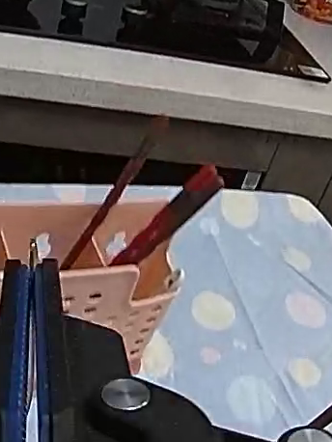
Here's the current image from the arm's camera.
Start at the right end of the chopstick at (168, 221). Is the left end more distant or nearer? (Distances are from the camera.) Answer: More distant.
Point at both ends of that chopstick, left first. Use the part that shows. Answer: (116, 270) and (219, 171)
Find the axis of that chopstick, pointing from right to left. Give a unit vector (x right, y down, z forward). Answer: (-0.67, 0.64, 0.38)
